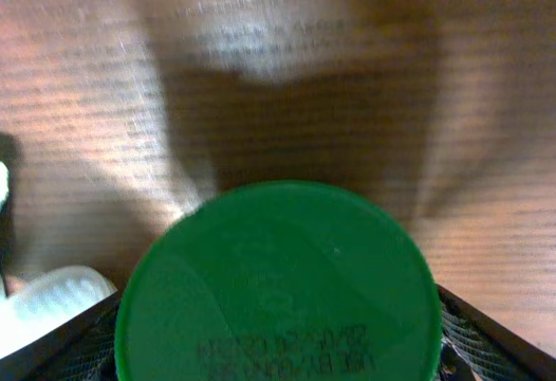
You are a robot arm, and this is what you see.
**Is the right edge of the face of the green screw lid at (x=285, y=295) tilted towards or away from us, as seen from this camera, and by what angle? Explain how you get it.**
Normal (right, down, forward): x=-0.04, y=-0.33, z=-0.94
Result: 1° towards

